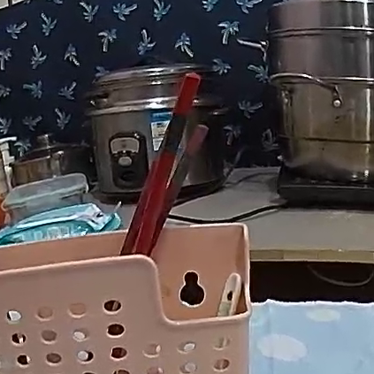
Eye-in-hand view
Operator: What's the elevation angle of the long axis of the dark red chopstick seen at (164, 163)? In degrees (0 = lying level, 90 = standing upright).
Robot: 66 deg
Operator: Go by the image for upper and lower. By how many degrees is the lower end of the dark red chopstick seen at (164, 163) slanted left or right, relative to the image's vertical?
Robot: left by 19 deg
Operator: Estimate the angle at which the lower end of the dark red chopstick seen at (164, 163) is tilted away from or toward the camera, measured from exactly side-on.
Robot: away by 18 deg
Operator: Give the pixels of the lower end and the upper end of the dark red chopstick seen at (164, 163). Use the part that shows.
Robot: (133, 256) and (197, 73)
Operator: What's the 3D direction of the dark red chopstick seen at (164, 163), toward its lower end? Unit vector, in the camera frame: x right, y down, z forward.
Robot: (-0.31, 0.90, 0.32)
